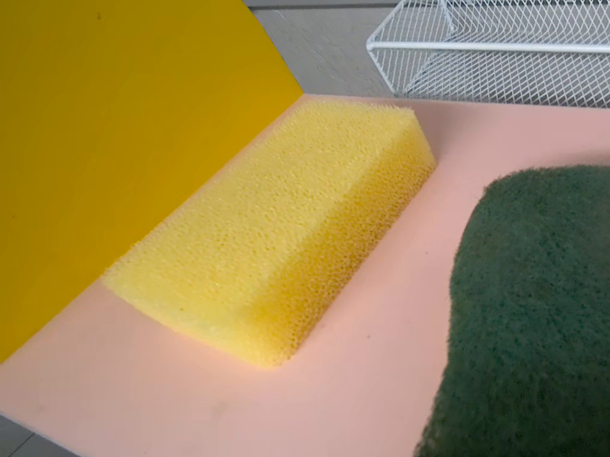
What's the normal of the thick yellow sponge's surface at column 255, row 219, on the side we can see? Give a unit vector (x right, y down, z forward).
x=-0.52, y=-0.66, z=-0.54
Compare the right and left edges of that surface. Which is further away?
Left.
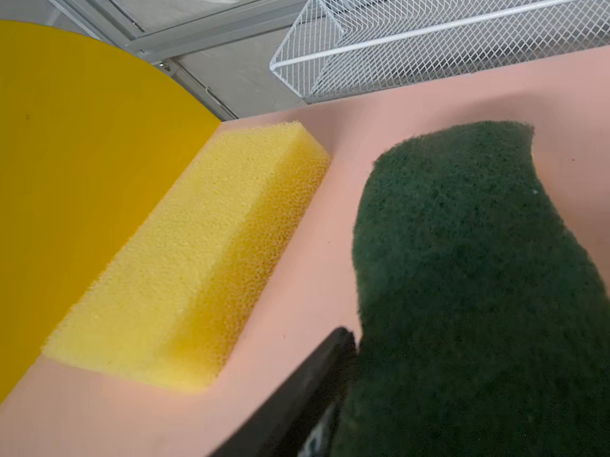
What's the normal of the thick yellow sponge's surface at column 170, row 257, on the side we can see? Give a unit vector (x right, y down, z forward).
x=-0.61, y=-0.50, z=-0.61
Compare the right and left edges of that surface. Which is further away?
Left.
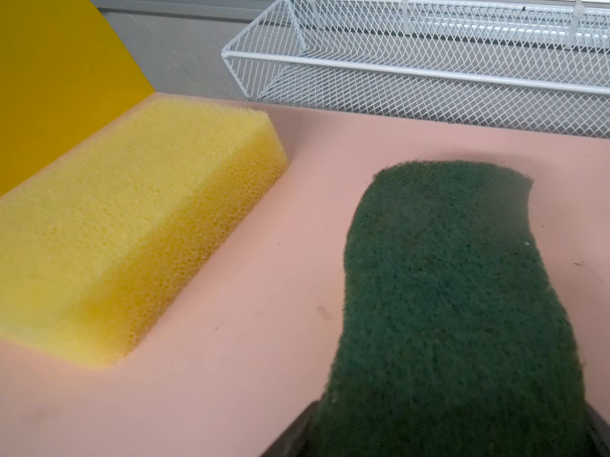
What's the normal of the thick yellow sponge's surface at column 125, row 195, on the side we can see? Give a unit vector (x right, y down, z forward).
x=-0.32, y=-0.65, z=-0.69
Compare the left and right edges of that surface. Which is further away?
Left.
